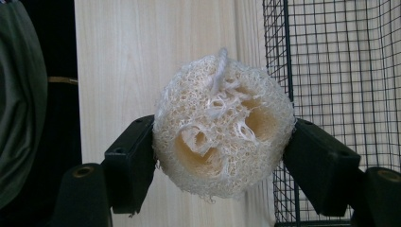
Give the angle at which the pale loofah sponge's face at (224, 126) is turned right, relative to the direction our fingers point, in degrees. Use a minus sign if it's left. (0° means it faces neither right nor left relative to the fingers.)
5
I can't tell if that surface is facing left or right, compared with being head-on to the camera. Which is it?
right
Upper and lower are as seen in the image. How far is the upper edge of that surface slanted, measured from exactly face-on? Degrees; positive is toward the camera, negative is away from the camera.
12
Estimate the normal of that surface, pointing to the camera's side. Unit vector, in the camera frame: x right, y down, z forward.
[0.10, 0.14, -0.99]
